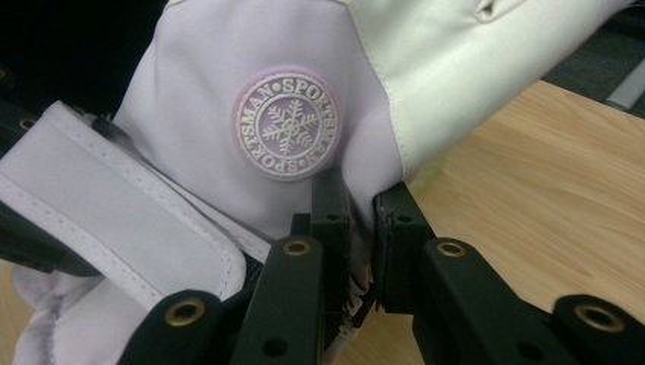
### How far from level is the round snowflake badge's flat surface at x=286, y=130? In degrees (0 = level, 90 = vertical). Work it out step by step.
Normal (right, down, forward): (0.10, 0.33, -0.94)
Up: (-0.10, -0.58, -0.81)
Result: 56°

